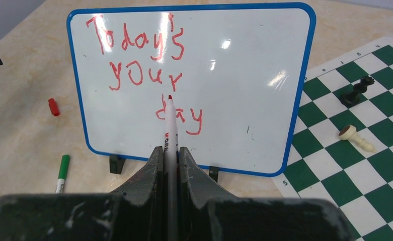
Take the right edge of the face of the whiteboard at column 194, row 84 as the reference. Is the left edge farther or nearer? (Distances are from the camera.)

farther

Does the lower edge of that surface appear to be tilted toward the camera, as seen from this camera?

no

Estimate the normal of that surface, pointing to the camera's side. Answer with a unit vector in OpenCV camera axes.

[-0.18, 0.37, -0.91]

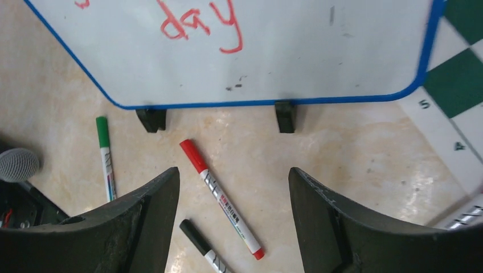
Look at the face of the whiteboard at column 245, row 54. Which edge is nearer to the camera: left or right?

the right edge

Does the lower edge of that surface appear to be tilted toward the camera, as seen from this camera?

no

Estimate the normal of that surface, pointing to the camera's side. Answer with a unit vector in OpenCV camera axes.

[-0.30, 0.74, -0.60]

